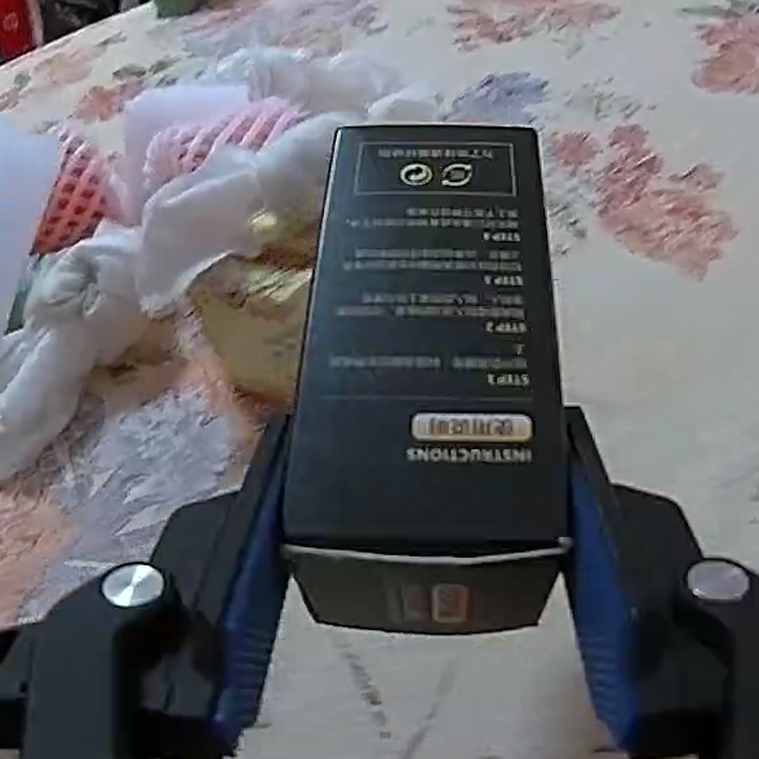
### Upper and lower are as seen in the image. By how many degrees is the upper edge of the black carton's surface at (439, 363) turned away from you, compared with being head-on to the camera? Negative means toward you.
33

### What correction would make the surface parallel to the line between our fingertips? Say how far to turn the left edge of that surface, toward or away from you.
turn it toward me by 2 deg

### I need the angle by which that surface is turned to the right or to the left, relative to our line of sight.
left by 2 deg

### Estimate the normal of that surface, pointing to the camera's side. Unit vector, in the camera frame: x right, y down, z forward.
[-0.09, -0.52, -0.85]

